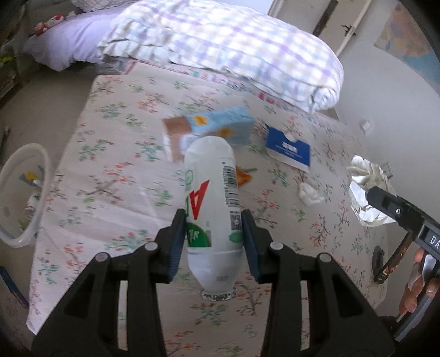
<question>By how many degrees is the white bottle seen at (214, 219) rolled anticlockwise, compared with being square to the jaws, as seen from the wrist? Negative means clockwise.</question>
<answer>4</answer>
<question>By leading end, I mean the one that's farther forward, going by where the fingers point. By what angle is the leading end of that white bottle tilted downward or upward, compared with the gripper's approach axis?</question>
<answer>Upward by 52°.</answer>
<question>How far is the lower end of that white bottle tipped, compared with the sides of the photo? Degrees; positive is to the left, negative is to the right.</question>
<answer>-3</answer>
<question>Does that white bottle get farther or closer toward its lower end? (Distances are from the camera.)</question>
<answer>Closer.</answer>
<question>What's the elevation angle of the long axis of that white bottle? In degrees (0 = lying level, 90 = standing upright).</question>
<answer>6°.</answer>
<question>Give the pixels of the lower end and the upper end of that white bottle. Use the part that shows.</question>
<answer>(218, 300) and (209, 136)</answer>
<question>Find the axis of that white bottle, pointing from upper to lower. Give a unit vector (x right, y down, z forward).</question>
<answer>x=0.07, y=0.94, z=-0.35</answer>
